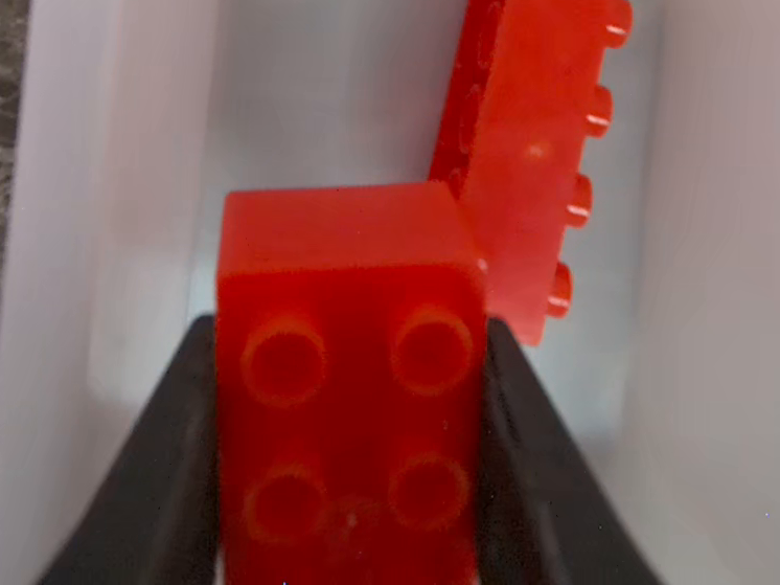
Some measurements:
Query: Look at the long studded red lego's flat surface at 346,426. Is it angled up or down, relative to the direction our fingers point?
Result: Up.
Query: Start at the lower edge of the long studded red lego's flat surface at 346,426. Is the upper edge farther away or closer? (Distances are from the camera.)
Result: Closer.
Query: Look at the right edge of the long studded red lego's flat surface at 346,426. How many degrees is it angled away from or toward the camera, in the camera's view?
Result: 2° away from the camera.
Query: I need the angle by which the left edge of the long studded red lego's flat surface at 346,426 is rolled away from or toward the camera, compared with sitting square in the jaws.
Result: 1° toward the camera.
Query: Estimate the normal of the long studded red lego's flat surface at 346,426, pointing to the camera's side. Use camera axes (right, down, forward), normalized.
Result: (0.09, 0.38, -0.92)
